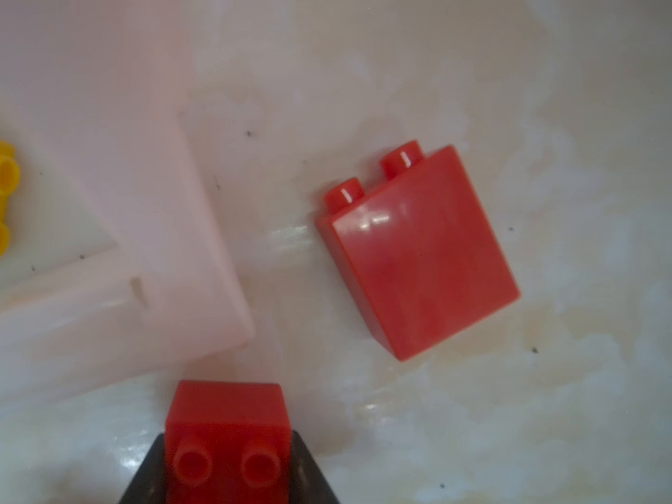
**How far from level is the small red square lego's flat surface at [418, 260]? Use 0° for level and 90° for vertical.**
1 degree

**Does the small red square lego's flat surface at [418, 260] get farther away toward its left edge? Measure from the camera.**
no

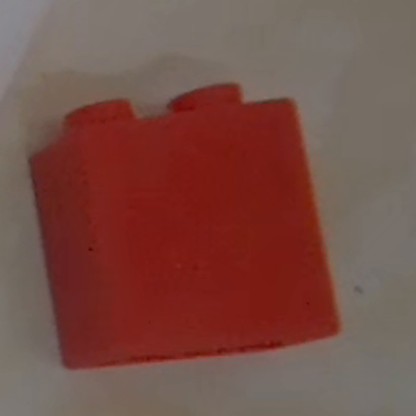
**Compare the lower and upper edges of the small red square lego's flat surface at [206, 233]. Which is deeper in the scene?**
upper

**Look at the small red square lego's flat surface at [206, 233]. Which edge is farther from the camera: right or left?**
right

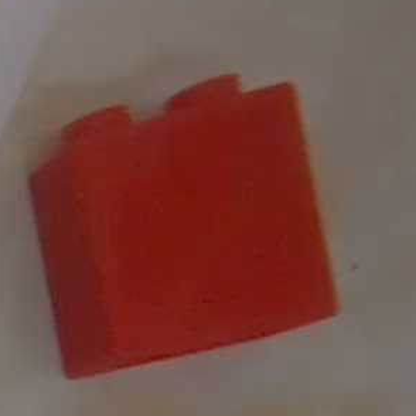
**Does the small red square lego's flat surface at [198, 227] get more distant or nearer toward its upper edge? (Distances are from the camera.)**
more distant

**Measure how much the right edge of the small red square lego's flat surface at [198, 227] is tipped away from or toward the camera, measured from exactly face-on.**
away by 29 degrees

